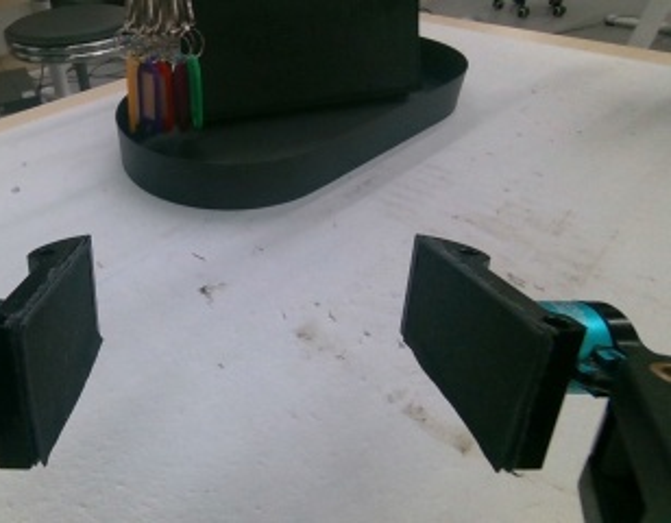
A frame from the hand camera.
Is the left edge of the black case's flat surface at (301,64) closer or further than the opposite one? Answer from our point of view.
Closer
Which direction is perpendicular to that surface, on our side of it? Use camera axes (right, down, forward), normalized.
(0.46, 0.29, -0.84)
